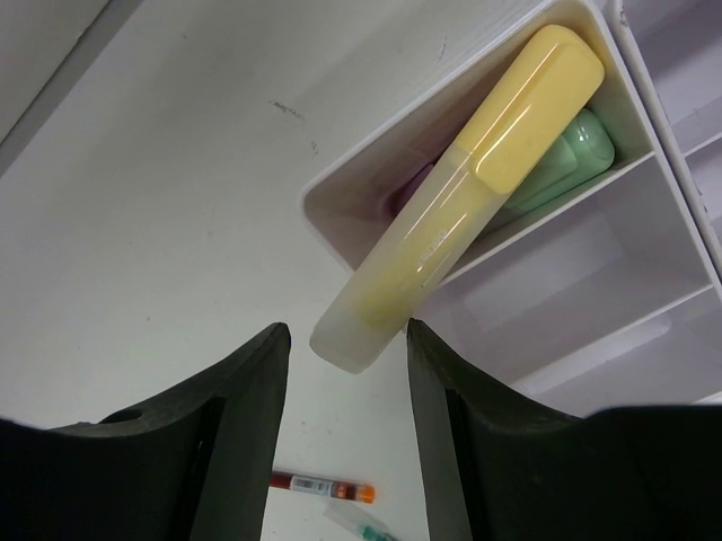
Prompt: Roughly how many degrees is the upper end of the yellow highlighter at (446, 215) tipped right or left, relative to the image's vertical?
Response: 39 degrees right

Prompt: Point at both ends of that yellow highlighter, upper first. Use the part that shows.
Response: (586, 41) and (327, 362)

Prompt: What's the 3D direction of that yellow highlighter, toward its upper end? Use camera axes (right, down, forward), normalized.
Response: x=0.59, y=-0.76, z=-0.29

